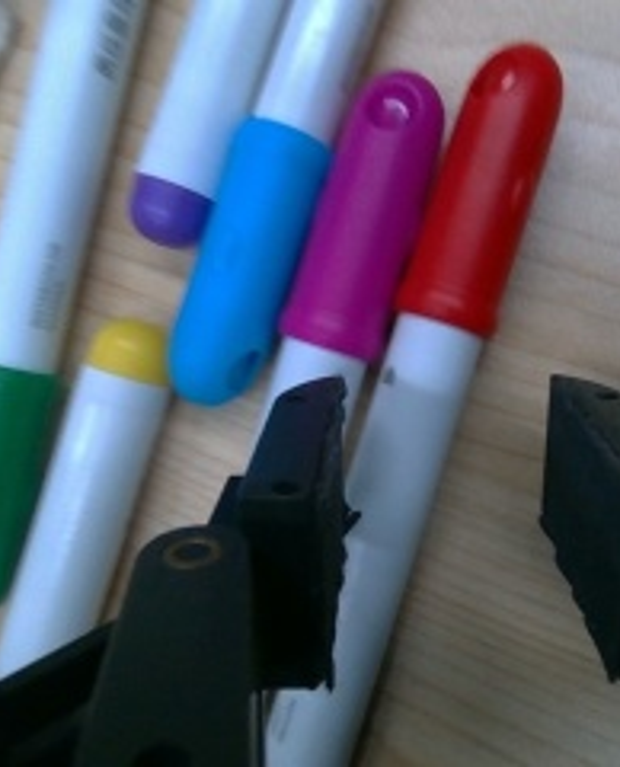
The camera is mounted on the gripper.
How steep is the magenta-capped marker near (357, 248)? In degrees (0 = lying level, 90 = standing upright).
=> 0°.
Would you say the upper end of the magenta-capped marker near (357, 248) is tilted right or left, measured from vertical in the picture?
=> Right.
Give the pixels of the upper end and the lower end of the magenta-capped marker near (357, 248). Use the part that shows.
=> (411, 72) and (306, 412)
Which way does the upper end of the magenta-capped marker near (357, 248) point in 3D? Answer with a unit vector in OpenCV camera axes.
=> (0.29, -0.95, -0.06)
